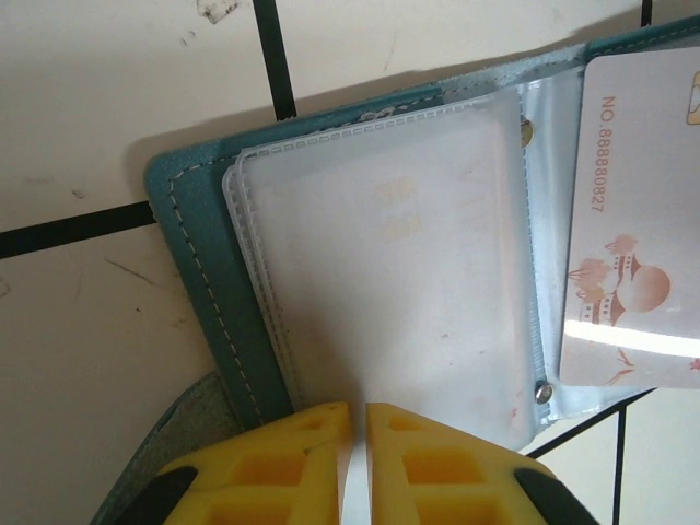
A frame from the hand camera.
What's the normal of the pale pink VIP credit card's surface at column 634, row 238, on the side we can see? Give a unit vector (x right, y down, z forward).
[-0.15, 0.30, -0.94]
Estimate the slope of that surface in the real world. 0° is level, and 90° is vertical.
33 degrees.
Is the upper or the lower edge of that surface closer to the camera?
Upper.
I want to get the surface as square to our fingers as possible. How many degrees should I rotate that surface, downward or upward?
Turn it down by 9 degrees.
